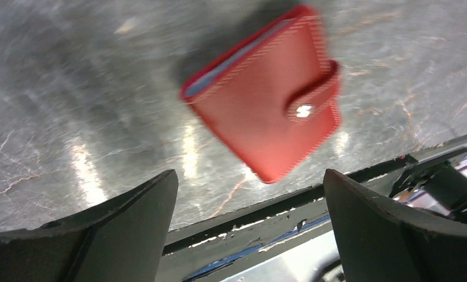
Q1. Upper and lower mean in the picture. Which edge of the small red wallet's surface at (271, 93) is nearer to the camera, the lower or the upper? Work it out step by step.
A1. Normal (right, down, forward): (0.36, 0.63, -0.68)
Result: Upper

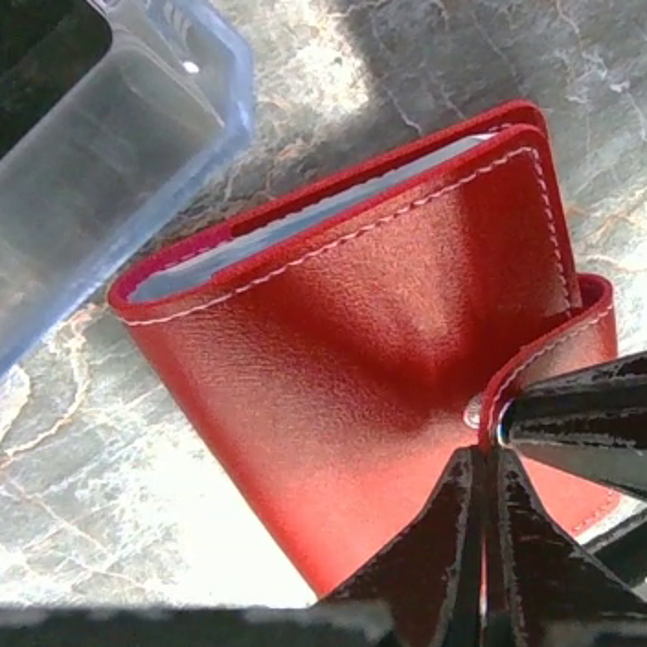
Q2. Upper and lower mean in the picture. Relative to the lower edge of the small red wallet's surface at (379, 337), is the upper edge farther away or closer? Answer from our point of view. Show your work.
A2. Normal (right, down, forward): (0.27, 0.45, -0.85)
Result: Closer

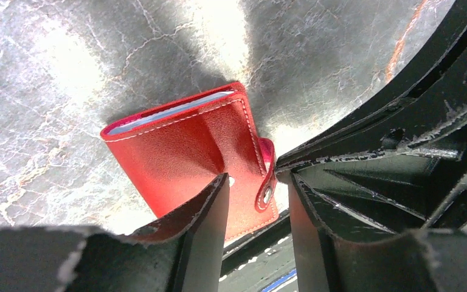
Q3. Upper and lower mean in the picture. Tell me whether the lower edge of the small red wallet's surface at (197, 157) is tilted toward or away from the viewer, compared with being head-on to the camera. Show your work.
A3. Normal (right, down, forward): (0.21, 0.52, -0.83)
Result: Away

